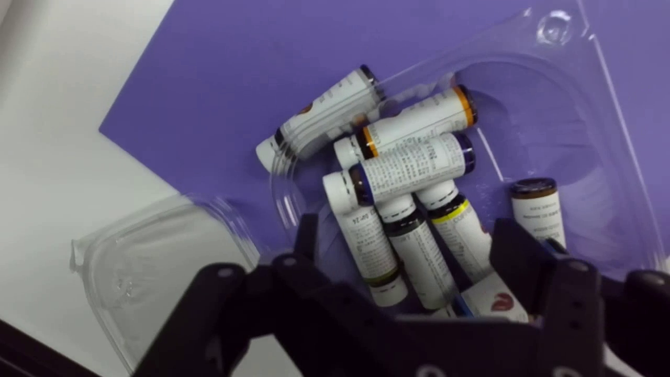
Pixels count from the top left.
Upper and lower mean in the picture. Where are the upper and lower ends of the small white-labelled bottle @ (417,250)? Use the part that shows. (392,197) and (444,306)
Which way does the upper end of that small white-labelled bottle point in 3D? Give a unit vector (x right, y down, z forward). (-0.44, -0.88, -0.15)
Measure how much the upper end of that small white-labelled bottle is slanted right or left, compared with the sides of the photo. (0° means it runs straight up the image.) Left by 25 degrees.
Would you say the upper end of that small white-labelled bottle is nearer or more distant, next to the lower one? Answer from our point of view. Nearer.
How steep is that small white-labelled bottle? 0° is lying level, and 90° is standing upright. 0 degrees.
